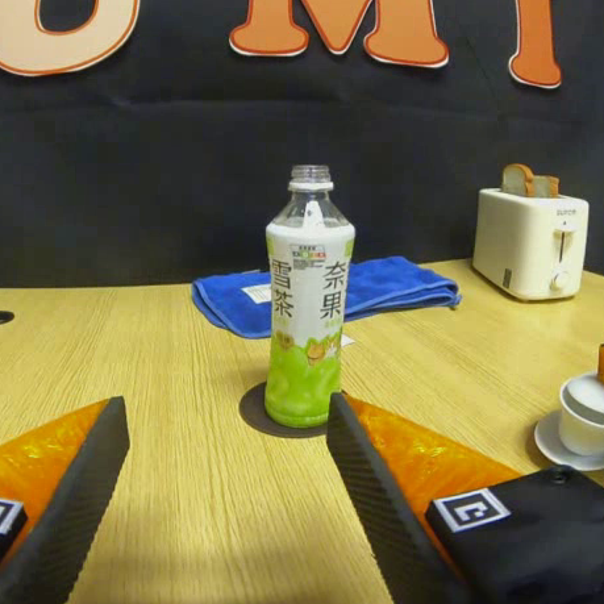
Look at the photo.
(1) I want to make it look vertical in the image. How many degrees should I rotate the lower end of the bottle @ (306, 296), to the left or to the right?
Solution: Turn it 3 degrees to the right
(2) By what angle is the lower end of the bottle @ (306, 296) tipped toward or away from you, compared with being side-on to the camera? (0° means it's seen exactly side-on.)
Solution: 20 degrees away from me
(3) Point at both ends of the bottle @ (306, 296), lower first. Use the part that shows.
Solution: (296, 427) and (309, 165)
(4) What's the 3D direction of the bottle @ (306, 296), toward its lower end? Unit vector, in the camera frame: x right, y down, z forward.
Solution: (-0.03, 0.95, 0.32)
